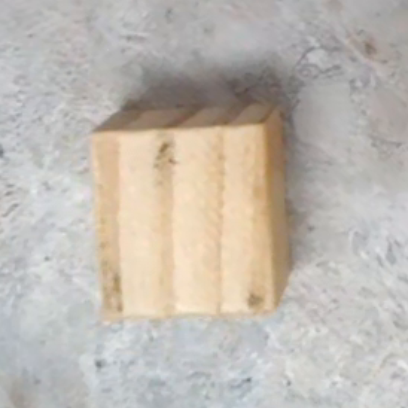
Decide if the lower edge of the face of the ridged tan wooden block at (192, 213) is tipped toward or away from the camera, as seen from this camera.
away
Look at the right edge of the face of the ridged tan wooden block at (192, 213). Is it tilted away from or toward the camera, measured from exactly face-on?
toward
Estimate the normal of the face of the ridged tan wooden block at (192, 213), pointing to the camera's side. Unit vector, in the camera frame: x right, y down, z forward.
[-0.22, 0.33, -0.92]
